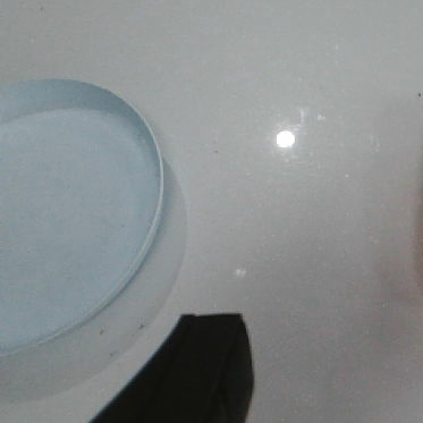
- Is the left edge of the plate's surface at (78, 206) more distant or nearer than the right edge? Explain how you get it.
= Normal (right, down, forward): [-0.30, -0.40, -0.87]
Result: More distant.
